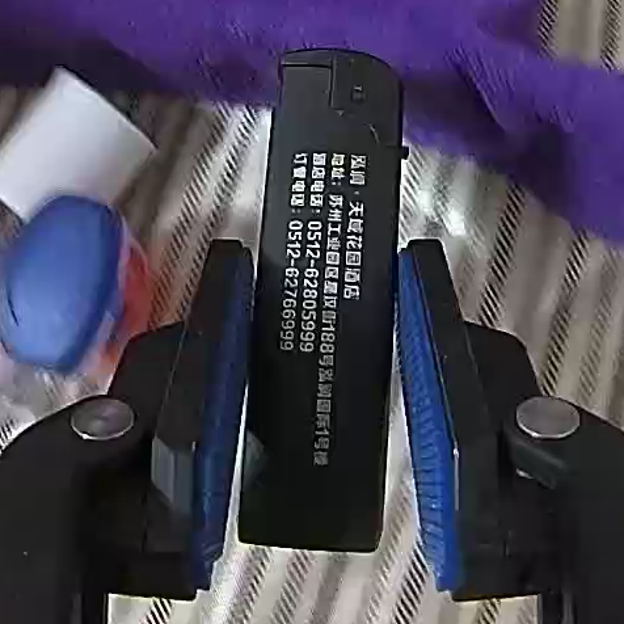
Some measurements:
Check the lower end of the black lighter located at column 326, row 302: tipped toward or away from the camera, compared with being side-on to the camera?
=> Toward the camera
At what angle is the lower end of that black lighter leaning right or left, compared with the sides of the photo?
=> Left by 4 degrees
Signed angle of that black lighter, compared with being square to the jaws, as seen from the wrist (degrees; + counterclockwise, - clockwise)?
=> -5
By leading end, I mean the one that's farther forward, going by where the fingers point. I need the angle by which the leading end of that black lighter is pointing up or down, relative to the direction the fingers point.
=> Up by 51 degrees
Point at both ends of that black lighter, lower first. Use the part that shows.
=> column 309, row 552 and column 342, row 50
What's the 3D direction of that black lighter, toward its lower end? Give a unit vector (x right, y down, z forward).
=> [-0.07, 0.99, -0.12]
